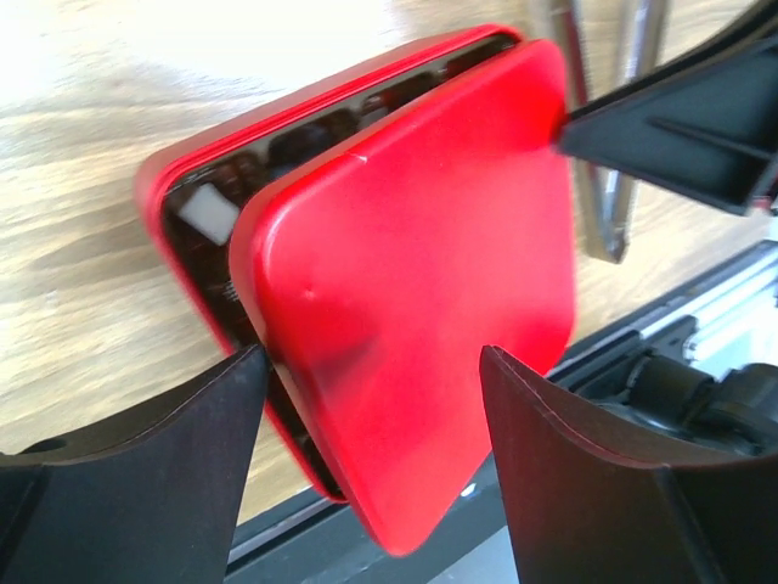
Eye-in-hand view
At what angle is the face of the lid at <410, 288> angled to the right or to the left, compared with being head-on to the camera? 48 deg right
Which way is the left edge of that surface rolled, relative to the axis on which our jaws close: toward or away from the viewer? Toward
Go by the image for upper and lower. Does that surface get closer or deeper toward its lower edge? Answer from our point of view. Deeper
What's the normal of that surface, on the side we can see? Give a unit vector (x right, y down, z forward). [0.69, 0.21, -0.69]
